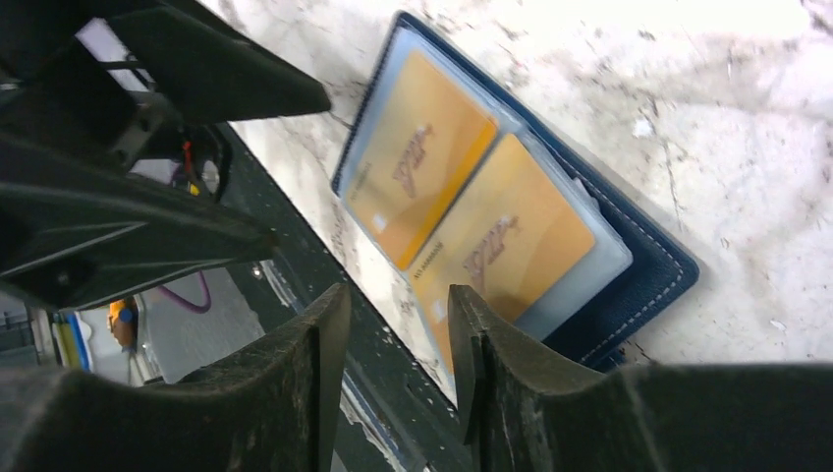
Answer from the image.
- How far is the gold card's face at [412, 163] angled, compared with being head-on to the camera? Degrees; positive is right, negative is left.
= -44
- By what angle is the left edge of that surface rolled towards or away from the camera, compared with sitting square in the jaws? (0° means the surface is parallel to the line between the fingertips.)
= away from the camera by 43 deg
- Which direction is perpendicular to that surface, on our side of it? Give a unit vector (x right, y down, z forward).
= [-0.68, 0.18, -0.71]
